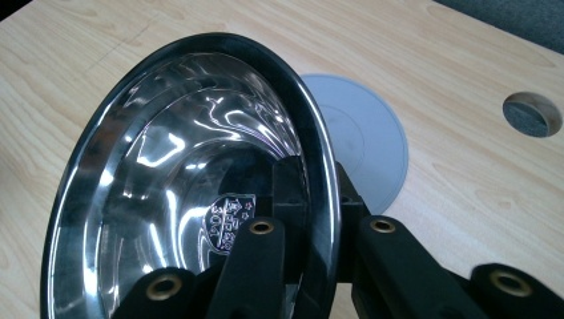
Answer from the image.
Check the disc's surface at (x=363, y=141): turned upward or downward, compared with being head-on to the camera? up
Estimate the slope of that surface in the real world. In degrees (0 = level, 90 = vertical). 1°
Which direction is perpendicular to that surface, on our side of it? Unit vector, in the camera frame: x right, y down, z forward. (-0.05, -0.42, -0.91)
